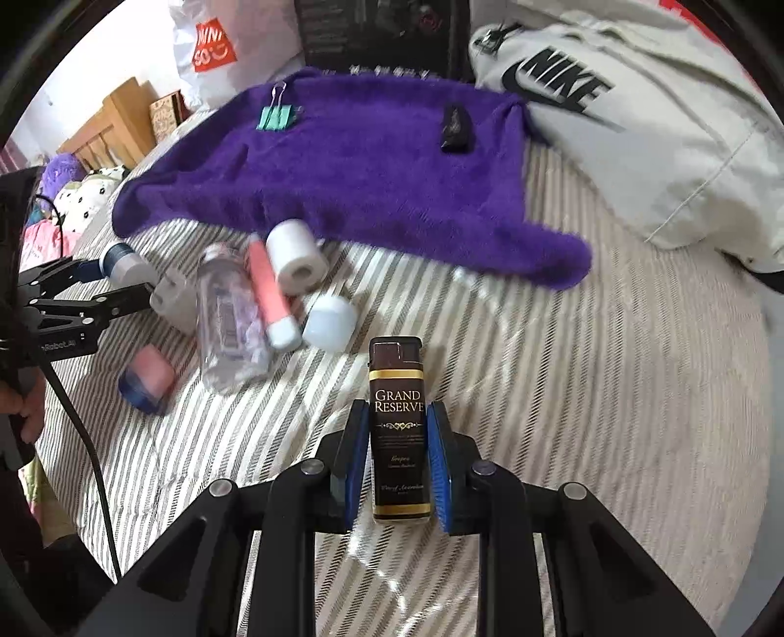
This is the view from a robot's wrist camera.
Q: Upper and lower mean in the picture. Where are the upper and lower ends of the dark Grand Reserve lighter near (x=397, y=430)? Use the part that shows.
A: (x=393, y=336) and (x=401, y=522)
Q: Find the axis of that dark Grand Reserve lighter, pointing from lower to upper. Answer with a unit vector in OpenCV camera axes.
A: (-0.03, -0.88, 0.48)
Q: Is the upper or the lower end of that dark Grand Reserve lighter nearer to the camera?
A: The lower end
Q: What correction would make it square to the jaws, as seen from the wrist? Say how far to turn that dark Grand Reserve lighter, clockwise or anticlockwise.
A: Turn it 3 degrees clockwise
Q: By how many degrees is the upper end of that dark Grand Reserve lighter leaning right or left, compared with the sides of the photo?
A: 3 degrees left
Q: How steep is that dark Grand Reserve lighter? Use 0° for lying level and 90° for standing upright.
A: 3 degrees
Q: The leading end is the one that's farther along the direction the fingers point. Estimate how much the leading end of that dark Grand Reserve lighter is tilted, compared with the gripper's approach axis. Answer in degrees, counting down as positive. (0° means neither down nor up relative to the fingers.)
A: -49
